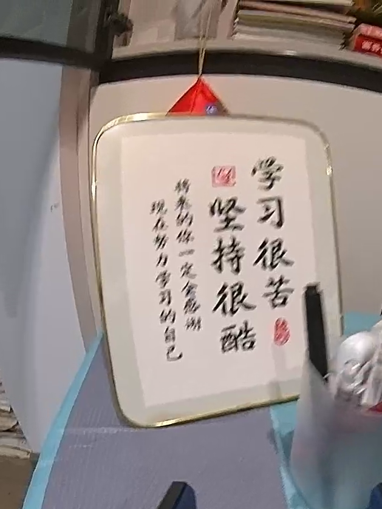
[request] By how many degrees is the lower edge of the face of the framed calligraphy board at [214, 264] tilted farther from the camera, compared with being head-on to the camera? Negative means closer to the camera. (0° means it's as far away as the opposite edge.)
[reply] -6
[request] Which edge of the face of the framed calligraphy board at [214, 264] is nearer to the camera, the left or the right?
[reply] left
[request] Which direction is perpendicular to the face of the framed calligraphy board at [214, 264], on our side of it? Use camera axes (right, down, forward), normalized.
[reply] x=0.16, y=-0.13, z=-0.98
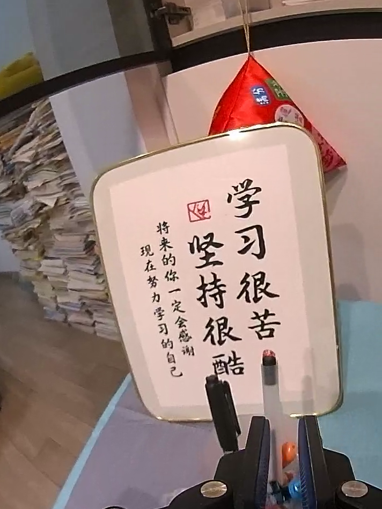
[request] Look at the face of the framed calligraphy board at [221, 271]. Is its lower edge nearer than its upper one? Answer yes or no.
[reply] no
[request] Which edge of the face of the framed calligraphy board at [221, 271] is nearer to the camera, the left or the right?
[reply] right
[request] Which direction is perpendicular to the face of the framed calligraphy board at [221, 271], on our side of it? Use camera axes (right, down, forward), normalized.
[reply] x=-0.35, y=0.13, z=-0.93
